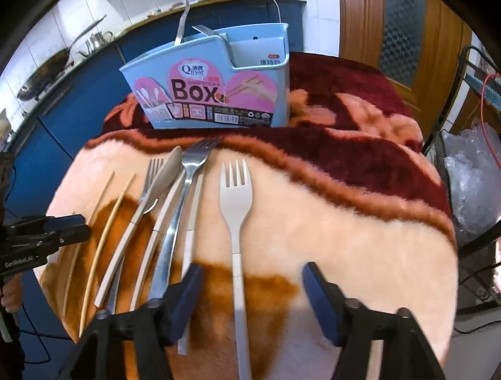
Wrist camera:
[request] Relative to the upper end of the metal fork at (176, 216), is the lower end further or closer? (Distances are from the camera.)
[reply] Closer
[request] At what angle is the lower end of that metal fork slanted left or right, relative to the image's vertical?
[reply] Left by 16 degrees
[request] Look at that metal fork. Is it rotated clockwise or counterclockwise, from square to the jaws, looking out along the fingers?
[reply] Clockwise
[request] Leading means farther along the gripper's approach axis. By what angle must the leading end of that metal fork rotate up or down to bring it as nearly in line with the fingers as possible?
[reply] Turn it down by 55 degrees
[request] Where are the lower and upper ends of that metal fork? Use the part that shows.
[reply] (157, 302) and (204, 133)
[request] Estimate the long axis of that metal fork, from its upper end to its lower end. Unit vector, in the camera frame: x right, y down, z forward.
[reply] (-0.16, 0.87, -0.46)
